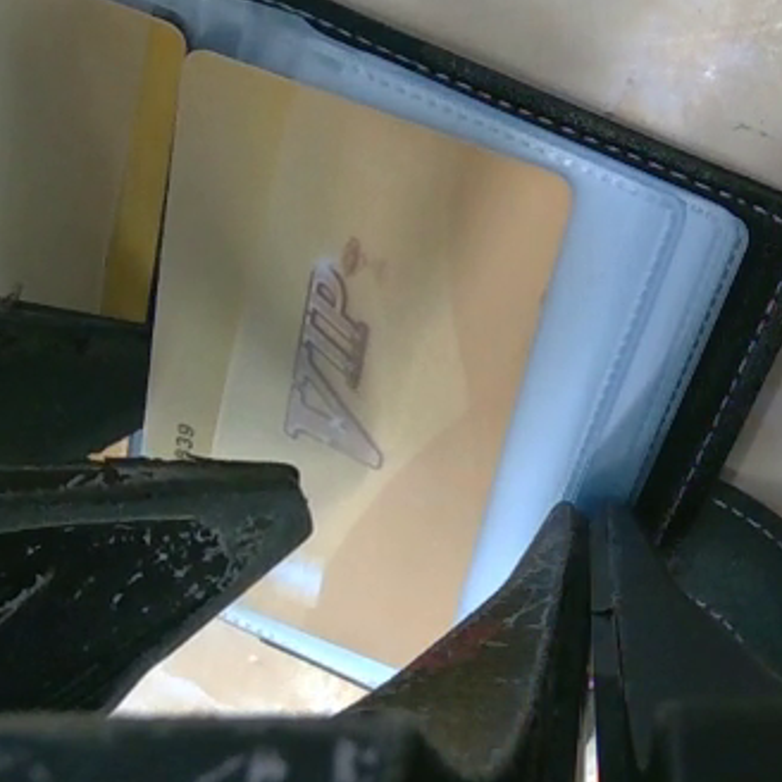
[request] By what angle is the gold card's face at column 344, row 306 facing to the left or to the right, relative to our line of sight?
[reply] left by 27 degrees
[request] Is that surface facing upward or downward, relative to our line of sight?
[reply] down
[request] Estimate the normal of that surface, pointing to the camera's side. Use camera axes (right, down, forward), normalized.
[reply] [-0.40, 0.30, -0.87]
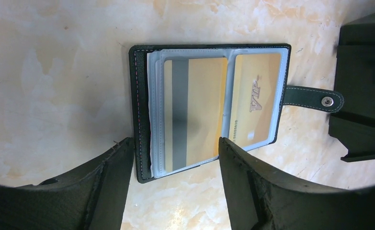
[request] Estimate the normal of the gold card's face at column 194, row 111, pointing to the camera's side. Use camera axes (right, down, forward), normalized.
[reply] [0.52, 0.27, -0.81]
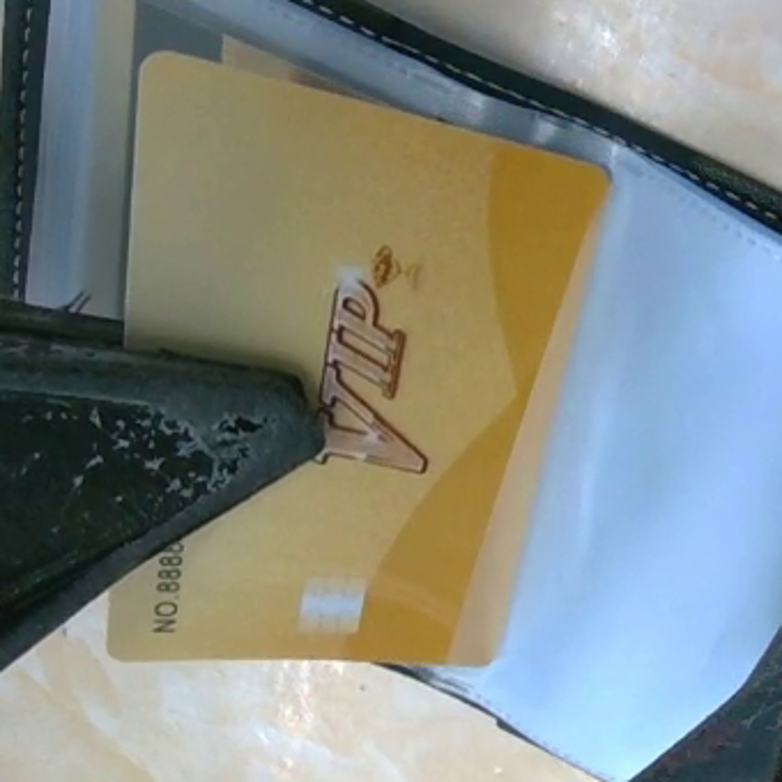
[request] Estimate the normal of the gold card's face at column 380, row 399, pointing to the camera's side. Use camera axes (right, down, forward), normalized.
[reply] [0.02, 0.37, -0.93]
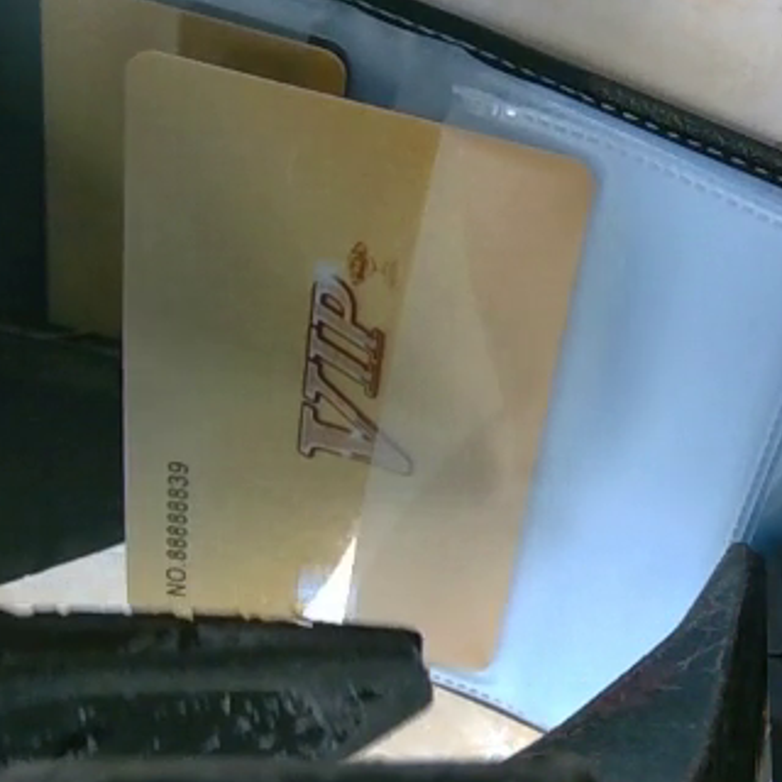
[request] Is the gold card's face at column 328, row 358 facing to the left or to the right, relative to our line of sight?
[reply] left
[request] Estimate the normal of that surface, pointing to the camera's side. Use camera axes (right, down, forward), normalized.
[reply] [-0.26, 0.42, -0.87]
